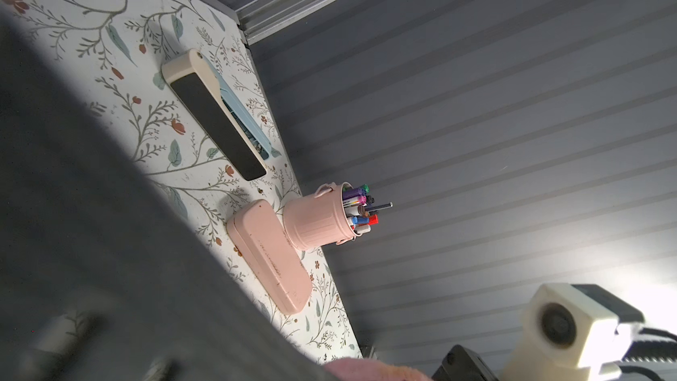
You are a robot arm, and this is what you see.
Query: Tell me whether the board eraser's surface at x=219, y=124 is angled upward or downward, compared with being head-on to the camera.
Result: Down
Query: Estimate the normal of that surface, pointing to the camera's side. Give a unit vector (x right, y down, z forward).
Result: [-0.03, 0.57, -0.82]
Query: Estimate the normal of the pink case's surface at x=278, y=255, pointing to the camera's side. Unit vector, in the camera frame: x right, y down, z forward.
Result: [0.87, -0.26, -0.42]
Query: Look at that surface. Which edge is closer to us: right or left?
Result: The left edge
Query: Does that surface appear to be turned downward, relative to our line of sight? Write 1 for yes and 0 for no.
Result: 0
